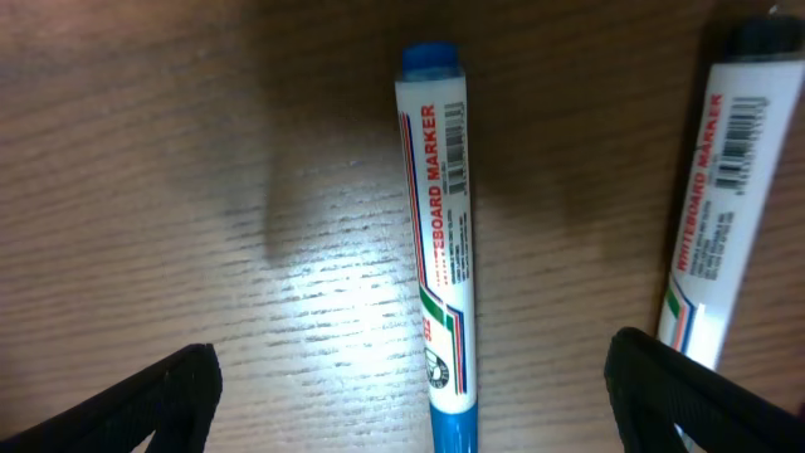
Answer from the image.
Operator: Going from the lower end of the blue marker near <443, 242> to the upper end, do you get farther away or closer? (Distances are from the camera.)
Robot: closer
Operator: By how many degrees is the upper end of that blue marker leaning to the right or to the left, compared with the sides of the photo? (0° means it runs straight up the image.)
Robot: left by 3°
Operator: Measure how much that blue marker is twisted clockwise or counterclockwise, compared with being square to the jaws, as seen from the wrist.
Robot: CCW by 5°
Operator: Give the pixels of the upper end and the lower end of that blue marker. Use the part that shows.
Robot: <432, 42> and <454, 452>
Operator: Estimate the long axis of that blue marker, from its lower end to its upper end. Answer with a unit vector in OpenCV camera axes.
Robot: x=-0.09, y=-0.92, z=-0.37
